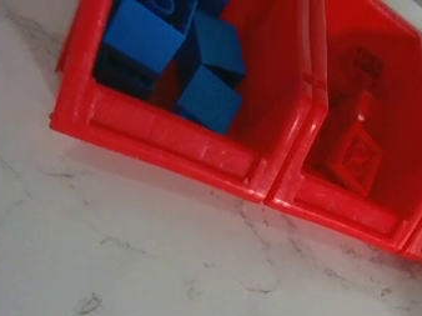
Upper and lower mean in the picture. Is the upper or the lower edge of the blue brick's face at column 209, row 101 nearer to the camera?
Lower
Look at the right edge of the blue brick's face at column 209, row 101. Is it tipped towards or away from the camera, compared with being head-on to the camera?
Away
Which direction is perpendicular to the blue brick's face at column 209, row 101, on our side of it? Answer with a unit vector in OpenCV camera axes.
x=0.44, y=-0.46, z=-0.77
